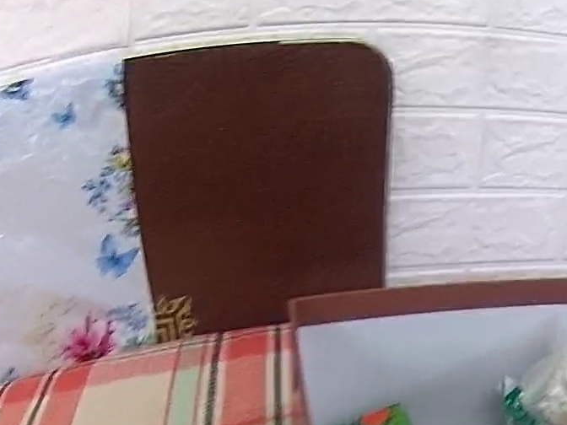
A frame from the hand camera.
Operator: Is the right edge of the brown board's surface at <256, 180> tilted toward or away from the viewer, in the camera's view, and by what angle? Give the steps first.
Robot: Normal (right, down, forward): (0.05, 0.24, -0.97)
Result: 0°.
